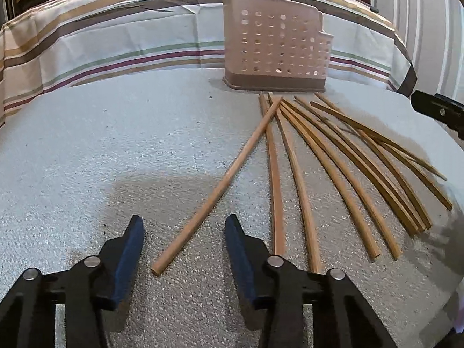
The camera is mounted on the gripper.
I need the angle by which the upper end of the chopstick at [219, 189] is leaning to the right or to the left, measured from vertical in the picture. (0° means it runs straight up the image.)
35 degrees right
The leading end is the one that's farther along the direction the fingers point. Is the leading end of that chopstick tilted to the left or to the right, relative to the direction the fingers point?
Right
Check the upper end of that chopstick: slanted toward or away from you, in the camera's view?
Away
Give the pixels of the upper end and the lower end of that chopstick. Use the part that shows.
[279, 99] and [154, 274]
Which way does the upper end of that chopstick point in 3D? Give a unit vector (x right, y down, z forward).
[0.42, -0.61, 0.67]
